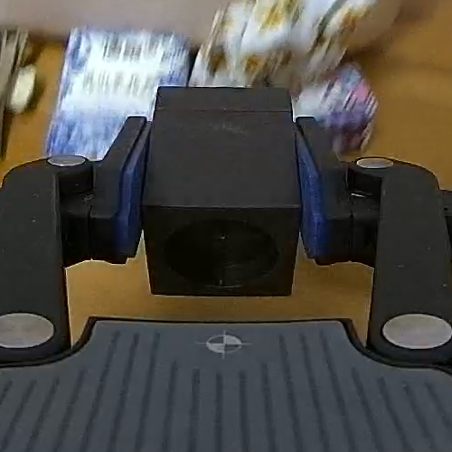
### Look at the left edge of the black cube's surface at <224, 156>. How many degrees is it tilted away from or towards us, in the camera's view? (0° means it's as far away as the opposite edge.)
2° towards.

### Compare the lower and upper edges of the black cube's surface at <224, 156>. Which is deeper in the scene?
Upper.

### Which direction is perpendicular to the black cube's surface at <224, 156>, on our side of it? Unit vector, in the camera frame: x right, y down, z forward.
[0.03, -0.64, -0.77]

